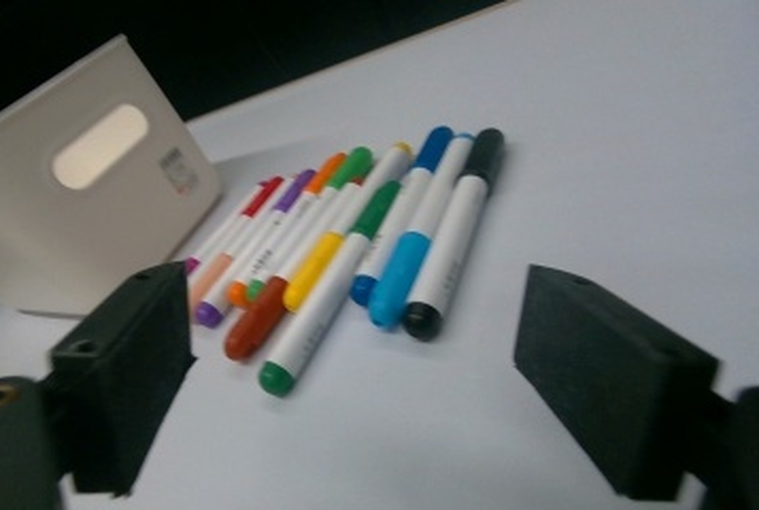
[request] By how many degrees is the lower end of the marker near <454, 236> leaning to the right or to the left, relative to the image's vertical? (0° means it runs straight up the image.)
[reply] 21 deg left
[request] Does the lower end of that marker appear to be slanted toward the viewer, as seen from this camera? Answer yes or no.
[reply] yes
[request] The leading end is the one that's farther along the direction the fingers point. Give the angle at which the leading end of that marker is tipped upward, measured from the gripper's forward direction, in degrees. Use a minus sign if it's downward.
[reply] 35
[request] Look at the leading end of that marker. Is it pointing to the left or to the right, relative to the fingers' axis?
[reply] right
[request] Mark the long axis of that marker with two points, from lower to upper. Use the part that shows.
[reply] <414, 337> and <495, 129>
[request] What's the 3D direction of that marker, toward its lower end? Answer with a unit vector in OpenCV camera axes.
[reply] [-0.35, 0.71, -0.61]
